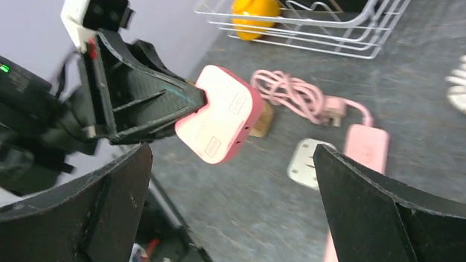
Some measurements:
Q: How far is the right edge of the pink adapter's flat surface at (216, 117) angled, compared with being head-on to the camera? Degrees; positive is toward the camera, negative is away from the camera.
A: 37
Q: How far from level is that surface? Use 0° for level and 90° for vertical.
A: 28°
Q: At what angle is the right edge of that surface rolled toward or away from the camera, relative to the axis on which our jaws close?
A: 33° toward the camera
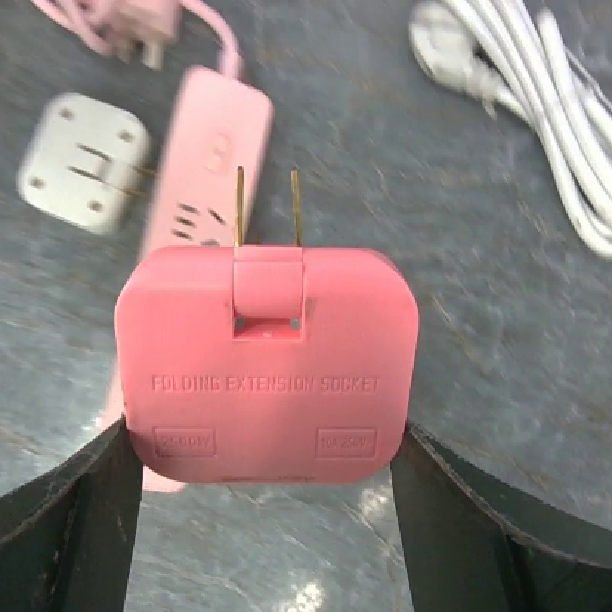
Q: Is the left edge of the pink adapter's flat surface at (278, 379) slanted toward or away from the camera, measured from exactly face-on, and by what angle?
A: 1° toward the camera
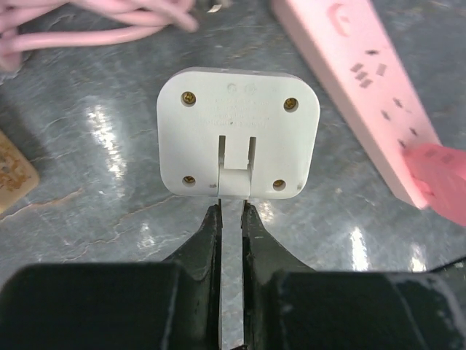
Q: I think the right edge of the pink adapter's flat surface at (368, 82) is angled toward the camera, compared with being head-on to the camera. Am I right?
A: No
